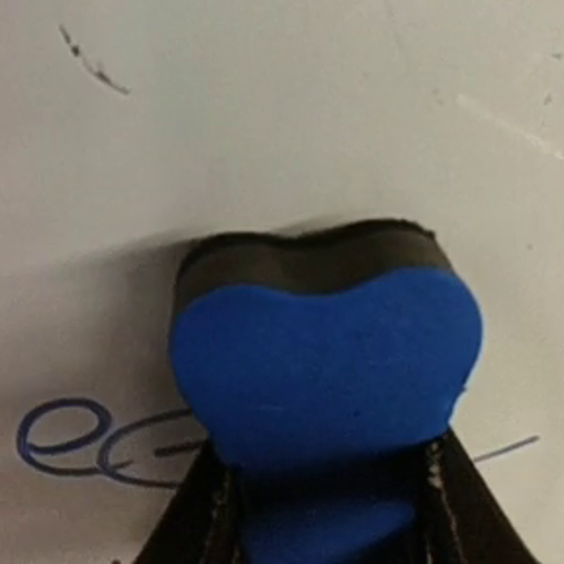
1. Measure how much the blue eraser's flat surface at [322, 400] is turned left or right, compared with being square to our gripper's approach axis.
8° right.
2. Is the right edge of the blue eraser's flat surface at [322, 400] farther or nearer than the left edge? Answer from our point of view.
Farther.
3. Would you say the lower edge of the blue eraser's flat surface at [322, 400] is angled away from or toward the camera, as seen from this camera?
Away.
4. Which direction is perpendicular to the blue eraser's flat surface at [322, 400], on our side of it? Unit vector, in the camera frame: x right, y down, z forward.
x=0.08, y=0.40, z=-0.91
